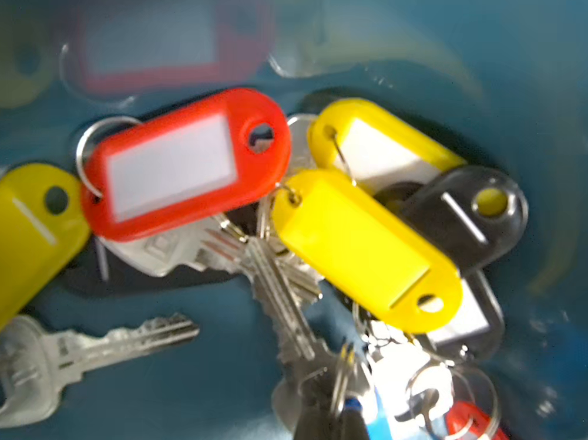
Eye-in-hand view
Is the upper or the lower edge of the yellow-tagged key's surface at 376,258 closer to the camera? upper
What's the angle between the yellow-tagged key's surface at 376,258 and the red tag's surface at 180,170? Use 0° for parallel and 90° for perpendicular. 11°
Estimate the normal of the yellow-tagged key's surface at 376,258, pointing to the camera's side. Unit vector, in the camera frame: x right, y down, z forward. (-0.11, 0.23, -0.97)
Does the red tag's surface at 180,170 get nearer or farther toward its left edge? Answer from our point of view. farther
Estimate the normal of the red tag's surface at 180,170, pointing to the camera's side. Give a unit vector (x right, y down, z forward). (-0.20, 0.05, -0.98)
